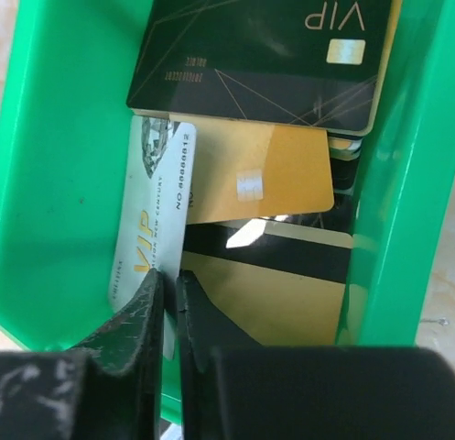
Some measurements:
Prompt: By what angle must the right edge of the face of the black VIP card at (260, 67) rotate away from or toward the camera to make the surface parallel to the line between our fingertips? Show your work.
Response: Normal (right, down, forward): (-0.21, -0.10, -0.97)
Line between the fingertips: (0.99, 0.01, 0.12)
Result: turn it 19 degrees away from the camera

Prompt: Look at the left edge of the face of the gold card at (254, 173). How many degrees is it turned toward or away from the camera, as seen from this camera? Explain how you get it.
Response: Normal (right, down, forward): (-0.21, -0.07, -0.97)
Result: 9 degrees away from the camera

